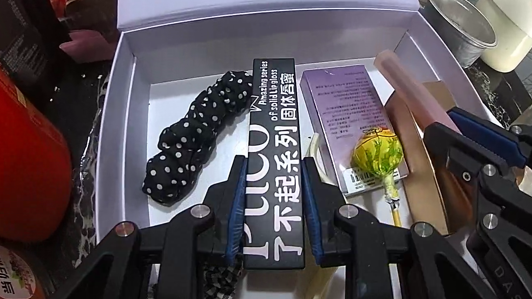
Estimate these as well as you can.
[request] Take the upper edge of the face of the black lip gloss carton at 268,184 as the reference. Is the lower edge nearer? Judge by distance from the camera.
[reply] Yep.
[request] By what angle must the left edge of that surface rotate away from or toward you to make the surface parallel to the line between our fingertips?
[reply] Turn it away from me by 1 degree.
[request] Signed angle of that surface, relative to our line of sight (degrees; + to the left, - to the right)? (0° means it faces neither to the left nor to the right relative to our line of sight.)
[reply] -1
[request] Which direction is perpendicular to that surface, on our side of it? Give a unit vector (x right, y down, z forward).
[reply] (0.01, -0.44, -0.90)
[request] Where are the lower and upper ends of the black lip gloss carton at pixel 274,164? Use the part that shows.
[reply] 271,270 and 276,57
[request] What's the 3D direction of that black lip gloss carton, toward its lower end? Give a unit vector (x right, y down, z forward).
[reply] (-0.04, 0.90, -0.44)
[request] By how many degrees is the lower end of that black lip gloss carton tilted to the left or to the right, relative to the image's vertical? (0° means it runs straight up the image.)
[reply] Left by 1 degree.
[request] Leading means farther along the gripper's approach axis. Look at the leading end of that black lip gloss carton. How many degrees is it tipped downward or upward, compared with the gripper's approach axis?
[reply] Up by 37 degrees.
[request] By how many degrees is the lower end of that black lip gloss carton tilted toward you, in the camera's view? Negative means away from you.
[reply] 28
